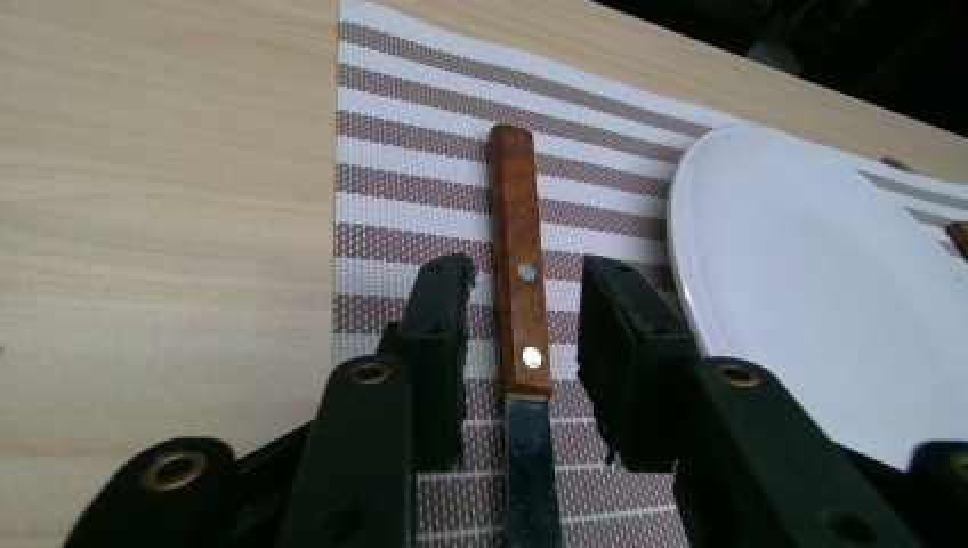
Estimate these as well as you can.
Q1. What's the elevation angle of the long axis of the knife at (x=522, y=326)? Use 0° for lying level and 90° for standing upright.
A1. 3 degrees

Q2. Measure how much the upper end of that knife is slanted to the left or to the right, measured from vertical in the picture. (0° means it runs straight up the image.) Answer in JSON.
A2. {"direction": "left", "degrees": 3}

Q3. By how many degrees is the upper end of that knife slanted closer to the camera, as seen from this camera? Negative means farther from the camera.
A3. -26

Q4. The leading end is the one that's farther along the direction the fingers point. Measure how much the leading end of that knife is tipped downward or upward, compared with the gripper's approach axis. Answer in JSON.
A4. {"direction": "up", "degrees": 45}

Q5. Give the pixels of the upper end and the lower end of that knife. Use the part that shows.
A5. (x=512, y=125) and (x=533, y=545)

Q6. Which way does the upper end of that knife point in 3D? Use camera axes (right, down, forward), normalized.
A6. (-0.01, -0.88, 0.47)

